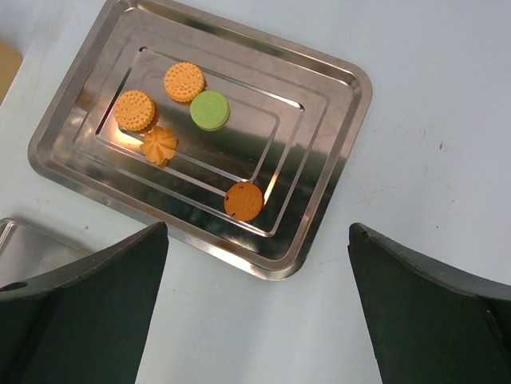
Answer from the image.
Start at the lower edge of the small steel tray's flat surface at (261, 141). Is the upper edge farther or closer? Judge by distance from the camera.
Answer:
Farther.
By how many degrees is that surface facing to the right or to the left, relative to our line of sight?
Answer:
Left by 4 degrees.
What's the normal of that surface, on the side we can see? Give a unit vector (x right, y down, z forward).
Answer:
[-0.08, -0.17, -0.98]
